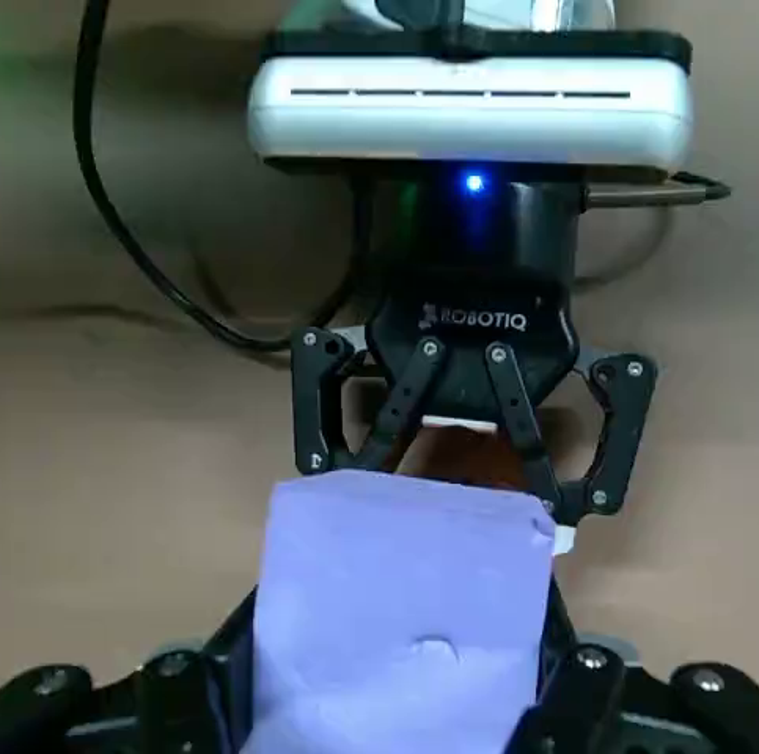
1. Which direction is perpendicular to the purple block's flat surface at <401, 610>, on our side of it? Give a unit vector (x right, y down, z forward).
[-0.18, -0.16, -0.97]
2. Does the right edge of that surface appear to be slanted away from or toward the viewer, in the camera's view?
Toward.
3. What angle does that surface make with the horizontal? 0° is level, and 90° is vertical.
4°.
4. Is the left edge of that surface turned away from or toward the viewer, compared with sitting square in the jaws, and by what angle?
Away by 4°.
